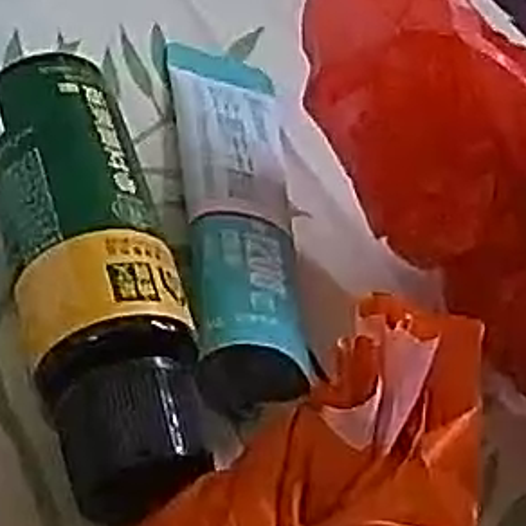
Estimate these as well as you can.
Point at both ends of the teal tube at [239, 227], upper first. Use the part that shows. [210, 34] and [256, 421]
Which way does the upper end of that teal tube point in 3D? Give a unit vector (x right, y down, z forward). x=-0.08, y=-0.61, z=0.79
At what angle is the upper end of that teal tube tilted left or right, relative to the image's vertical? 7° left
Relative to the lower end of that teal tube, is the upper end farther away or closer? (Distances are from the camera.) farther away
